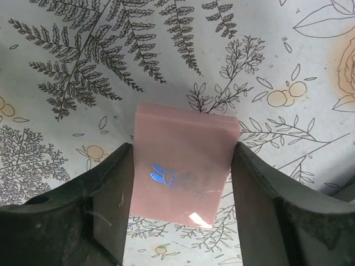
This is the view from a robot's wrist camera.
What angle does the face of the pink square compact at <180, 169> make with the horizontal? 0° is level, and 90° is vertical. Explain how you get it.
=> Normal (right, down, forward): x=-0.13, y=0.45, z=-0.88
Up: x=-0.11, y=0.54, z=-0.83
Result: 6 deg
